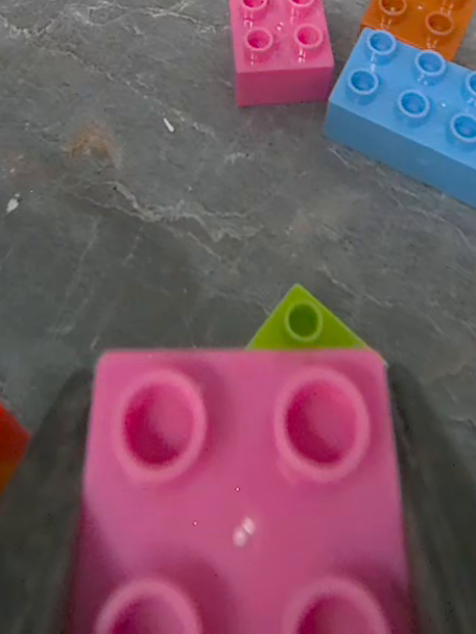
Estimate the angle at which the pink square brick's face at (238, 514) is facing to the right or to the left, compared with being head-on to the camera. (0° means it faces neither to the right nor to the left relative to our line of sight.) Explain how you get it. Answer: Normal (right, down, forward): [-0.02, -0.21, -0.98]
Result: 1 deg left
